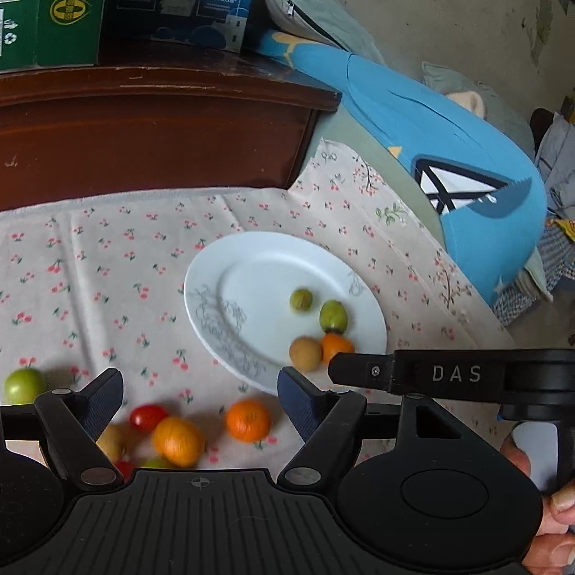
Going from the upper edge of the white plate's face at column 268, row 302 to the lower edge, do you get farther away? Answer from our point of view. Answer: No
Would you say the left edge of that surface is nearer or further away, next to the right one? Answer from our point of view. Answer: Nearer
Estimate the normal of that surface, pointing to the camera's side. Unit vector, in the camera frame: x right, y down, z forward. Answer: [0.36, -0.67, -0.65]
